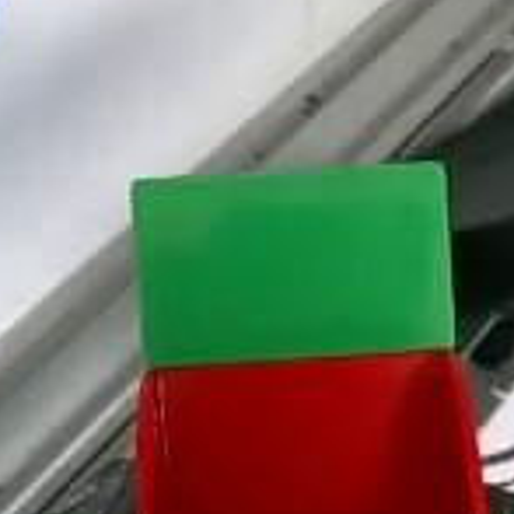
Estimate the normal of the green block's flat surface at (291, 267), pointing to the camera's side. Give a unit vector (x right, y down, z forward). [-0.04, -0.01, -1.00]
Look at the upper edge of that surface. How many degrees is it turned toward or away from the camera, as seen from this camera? 0 degrees
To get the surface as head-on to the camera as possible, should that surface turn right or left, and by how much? turn it right by 1 degree
